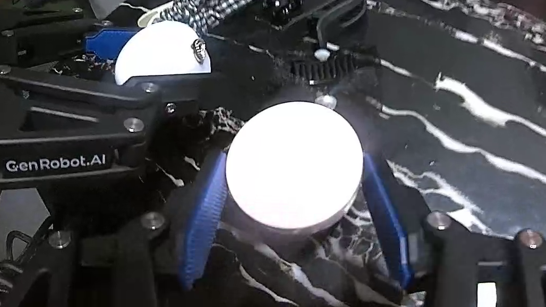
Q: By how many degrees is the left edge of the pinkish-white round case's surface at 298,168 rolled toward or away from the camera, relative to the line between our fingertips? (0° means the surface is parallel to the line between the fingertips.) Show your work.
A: Normal (right, down, forward): [-0.19, -0.38, -0.90]
Line between the fingertips: [1.00, 0.01, -0.06]
Result: Away by 8 deg.
